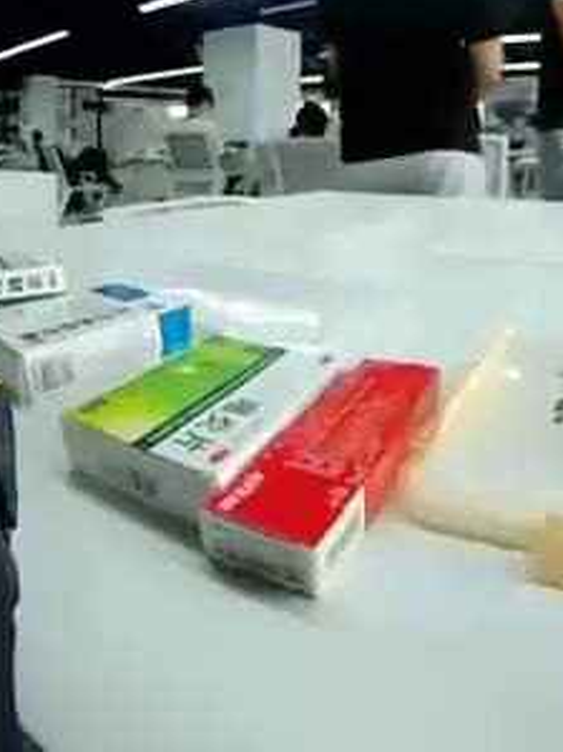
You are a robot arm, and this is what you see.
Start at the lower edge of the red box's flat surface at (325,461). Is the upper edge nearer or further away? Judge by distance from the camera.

further away

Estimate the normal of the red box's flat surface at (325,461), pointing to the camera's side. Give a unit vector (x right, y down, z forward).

[0.00, -0.90, -0.43]

